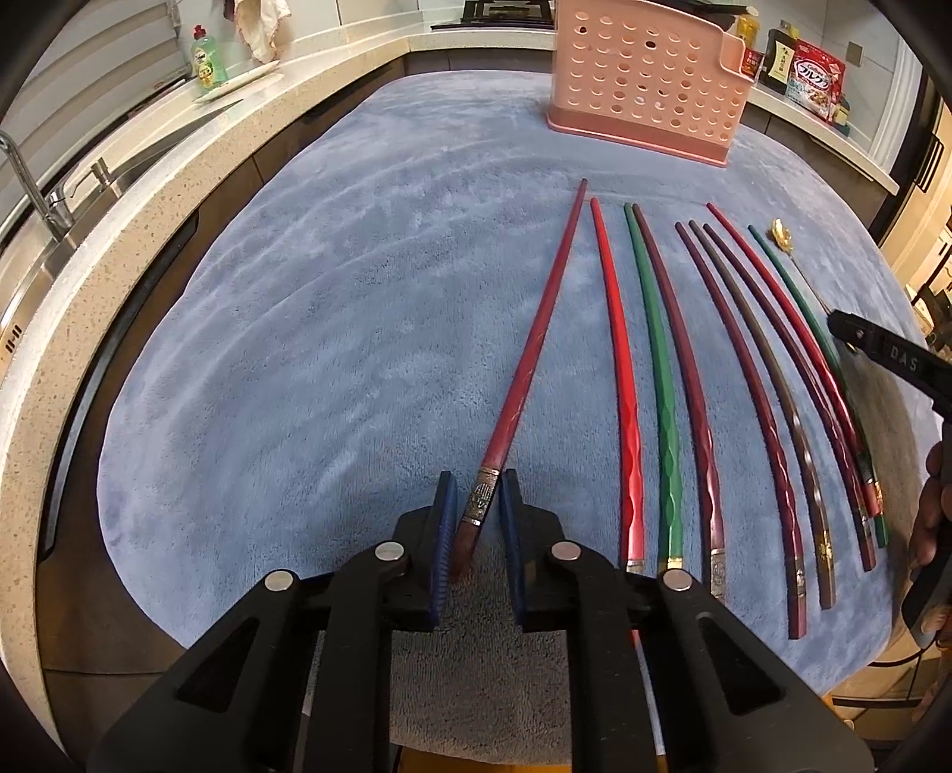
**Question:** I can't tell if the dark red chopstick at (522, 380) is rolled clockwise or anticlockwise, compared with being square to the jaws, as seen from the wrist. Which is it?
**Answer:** Clockwise

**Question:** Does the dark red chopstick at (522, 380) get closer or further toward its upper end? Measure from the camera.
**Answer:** Further

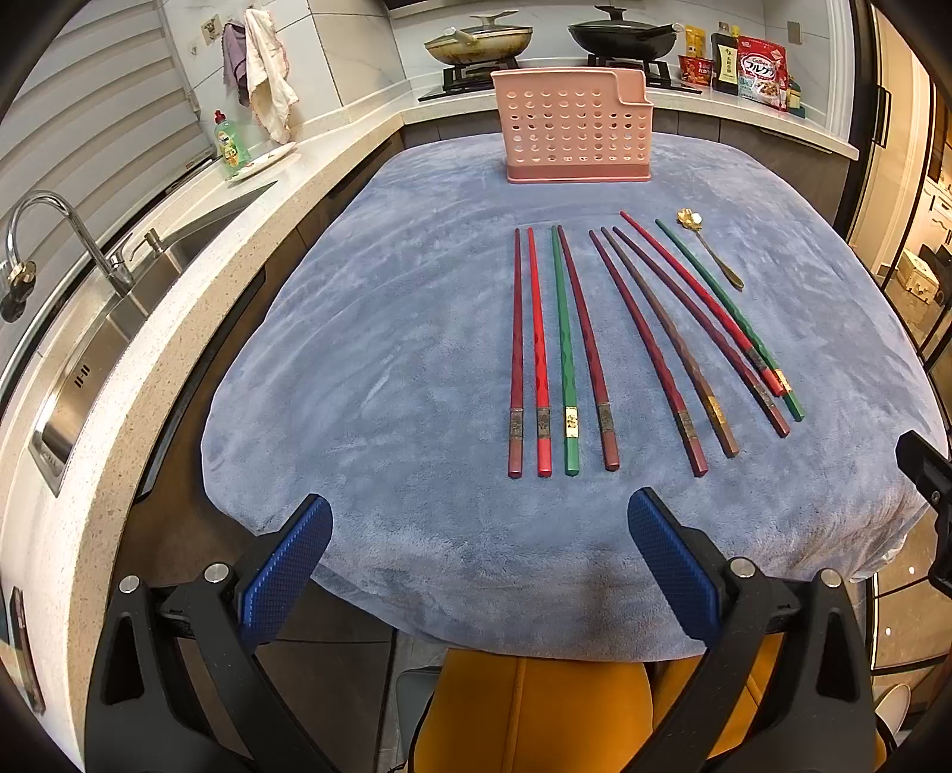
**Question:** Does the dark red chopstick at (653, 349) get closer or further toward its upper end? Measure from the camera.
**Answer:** Further

